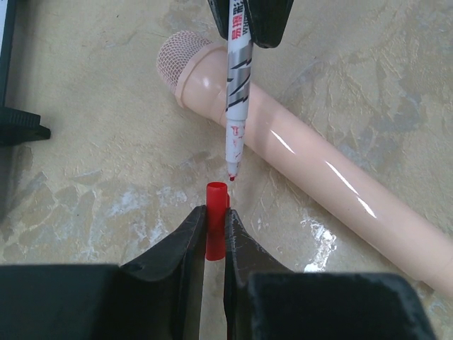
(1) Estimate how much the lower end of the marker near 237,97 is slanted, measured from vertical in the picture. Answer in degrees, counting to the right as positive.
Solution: -3
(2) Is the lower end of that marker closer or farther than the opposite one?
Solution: farther
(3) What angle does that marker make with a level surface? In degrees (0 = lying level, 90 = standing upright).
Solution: 45 degrees
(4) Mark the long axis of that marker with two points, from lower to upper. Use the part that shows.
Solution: 232,181 and 243,0
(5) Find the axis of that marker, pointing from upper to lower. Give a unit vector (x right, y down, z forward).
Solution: [-0.04, 0.88, 0.47]
